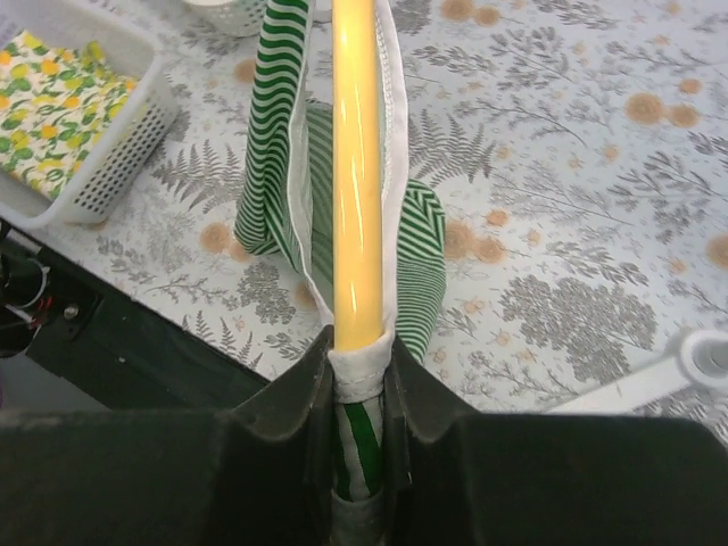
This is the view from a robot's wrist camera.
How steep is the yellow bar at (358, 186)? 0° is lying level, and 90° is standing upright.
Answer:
7 degrees
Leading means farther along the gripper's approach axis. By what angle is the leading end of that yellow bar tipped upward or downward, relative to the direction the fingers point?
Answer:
up by 34 degrees
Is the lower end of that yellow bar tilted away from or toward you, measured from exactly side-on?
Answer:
toward
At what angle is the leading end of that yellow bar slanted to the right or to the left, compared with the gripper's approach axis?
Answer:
left by 2 degrees
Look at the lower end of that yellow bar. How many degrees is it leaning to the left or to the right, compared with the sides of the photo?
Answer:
right by 1 degree
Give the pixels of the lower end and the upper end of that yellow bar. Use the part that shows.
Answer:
(361, 349) and (354, 0)
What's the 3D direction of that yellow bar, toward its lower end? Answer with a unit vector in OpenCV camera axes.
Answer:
x=0.02, y=0.99, z=-0.12
